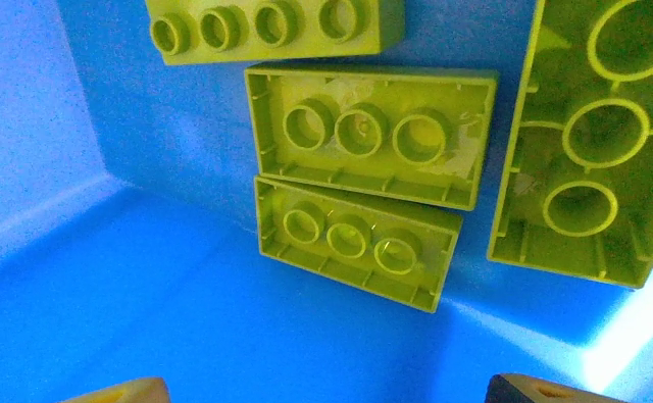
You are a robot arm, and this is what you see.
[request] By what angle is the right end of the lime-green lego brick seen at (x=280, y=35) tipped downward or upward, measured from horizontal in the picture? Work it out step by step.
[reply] Ends: right (x=404, y=28); left (x=152, y=43)
Result: Up by 3 deg.
